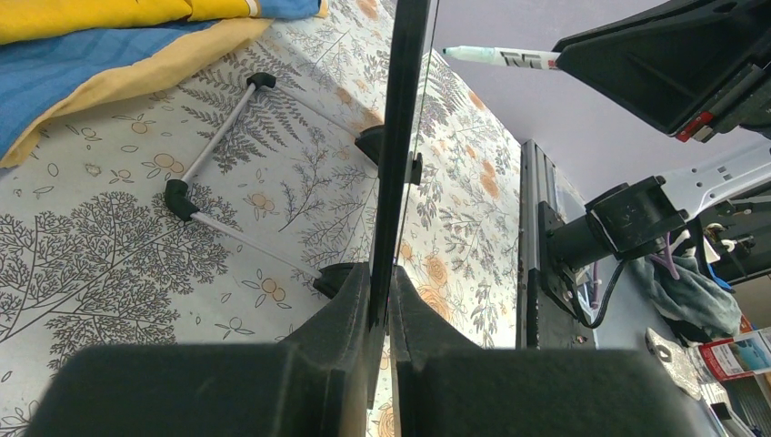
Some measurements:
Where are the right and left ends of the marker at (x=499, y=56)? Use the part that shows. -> (x=560, y=62) and (x=442, y=51)
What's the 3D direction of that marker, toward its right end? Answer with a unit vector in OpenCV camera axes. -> x=0.98, y=0.14, z=-0.12
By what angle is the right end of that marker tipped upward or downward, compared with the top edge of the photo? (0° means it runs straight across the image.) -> 5 deg down
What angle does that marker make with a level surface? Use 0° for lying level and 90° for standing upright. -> 39 deg
